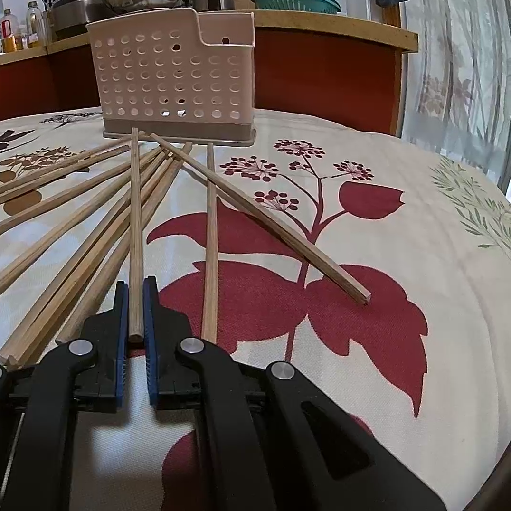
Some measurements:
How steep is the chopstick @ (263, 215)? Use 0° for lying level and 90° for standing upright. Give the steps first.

Ends: right (366, 304); left (150, 135)
Axis, left to right (right, down, forward): x=0.64, y=0.59, z=-0.49
Up: x=0.13, y=-0.76, z=-0.64
Result: 3 degrees

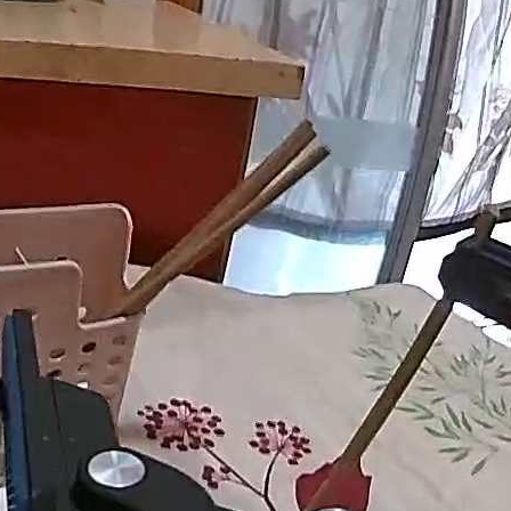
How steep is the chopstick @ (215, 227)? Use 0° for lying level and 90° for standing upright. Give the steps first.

Ends: right (318, 132); left (108, 318)
Axis, left to right (right, down, forward): x=0.74, y=-0.61, z=-0.28
Up: x=0.20, y=-0.90, z=-0.39
Result: 54 degrees

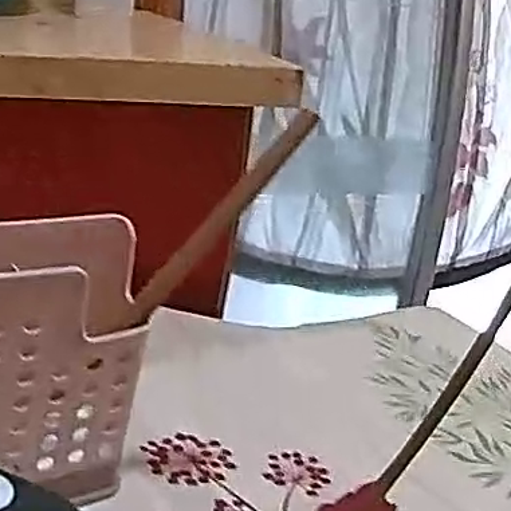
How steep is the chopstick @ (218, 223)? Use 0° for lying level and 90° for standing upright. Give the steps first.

Ends: lower (116, 331); upper (313, 110)
Axis, upper to lower (right, down, forward): x=-0.67, y=0.69, z=0.25
Up: x=0.15, y=-0.93, z=-0.32
Result: 56 degrees

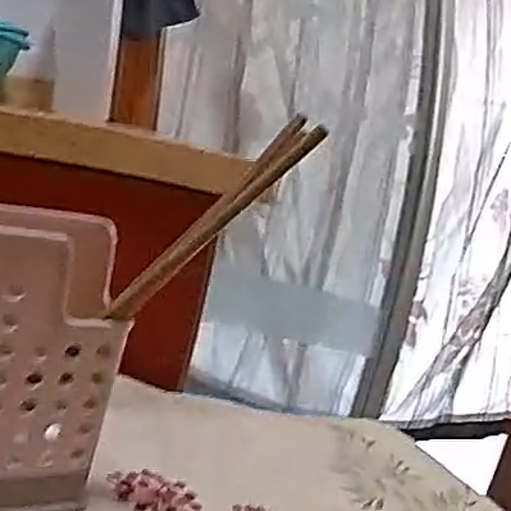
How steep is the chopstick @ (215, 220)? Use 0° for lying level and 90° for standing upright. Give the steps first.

Ends: right (317, 120); left (109, 320)
Axis, left to right (right, down, forward): x=0.75, y=-0.65, z=-0.14
Up: x=0.25, y=-0.96, z=-0.12
Result: 55 degrees

